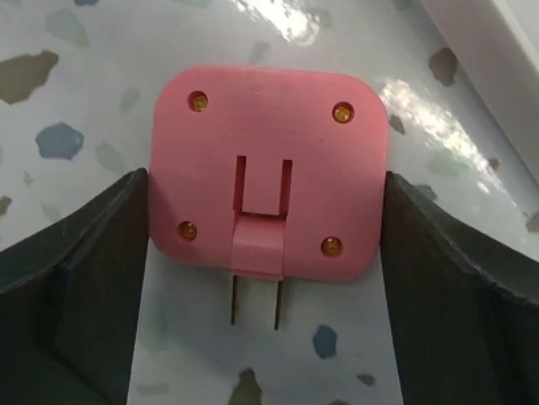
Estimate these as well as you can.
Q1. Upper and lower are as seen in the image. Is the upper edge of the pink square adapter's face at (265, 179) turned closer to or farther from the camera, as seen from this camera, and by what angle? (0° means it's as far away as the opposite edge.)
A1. 4° closer

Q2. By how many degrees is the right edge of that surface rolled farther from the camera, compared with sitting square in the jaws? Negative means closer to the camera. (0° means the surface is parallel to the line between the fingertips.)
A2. -7

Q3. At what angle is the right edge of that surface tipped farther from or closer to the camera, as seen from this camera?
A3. 8° closer

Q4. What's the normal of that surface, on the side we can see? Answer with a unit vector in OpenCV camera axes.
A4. x=-0.13, y=0.12, z=-0.98

